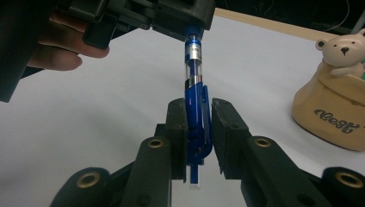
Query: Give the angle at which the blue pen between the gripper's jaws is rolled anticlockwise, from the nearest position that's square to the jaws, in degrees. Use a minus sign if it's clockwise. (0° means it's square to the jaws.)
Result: 2
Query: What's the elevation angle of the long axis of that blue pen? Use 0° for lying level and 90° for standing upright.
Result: 23 degrees
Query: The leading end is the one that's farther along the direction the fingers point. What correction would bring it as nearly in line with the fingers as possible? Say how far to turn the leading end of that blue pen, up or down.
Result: turn it down by 50 degrees
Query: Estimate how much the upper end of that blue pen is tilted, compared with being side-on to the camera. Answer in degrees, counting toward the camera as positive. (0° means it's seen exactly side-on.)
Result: -24
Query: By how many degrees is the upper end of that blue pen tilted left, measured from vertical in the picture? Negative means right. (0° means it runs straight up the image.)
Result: 3
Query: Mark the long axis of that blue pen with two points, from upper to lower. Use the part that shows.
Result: (192, 26) and (200, 188)
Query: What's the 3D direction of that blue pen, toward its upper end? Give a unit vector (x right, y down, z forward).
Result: [-0.02, -0.93, 0.37]
